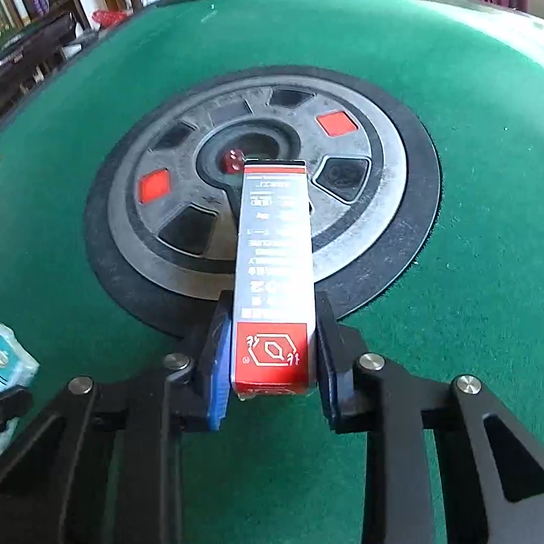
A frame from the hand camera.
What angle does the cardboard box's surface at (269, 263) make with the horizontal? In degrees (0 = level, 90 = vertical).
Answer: 9°
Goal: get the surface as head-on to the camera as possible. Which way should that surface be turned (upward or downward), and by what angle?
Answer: turn it down by 27°
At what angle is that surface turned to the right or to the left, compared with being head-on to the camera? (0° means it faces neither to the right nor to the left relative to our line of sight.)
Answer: 0°
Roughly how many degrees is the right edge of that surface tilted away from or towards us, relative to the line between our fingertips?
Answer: 0°
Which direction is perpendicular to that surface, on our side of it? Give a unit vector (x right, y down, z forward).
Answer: x=0.00, y=-0.43, z=-0.90
